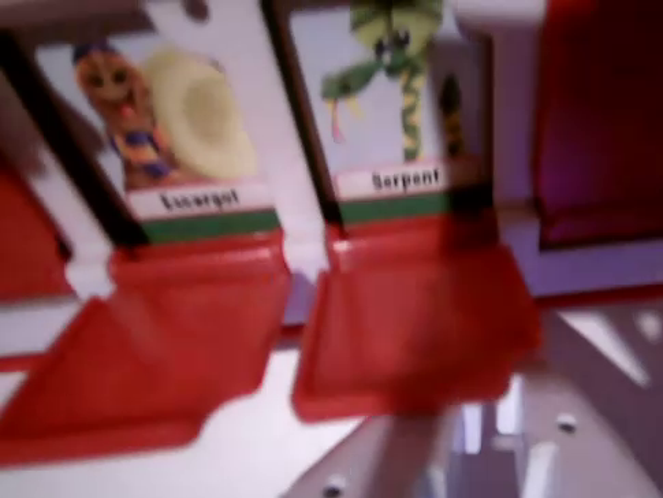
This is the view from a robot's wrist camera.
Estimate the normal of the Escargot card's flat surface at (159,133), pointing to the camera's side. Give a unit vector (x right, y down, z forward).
(-0.16, 0.59, -0.79)
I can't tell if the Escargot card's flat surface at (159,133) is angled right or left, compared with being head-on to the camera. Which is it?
left
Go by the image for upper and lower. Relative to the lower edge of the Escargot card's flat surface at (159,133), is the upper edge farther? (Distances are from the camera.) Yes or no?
no
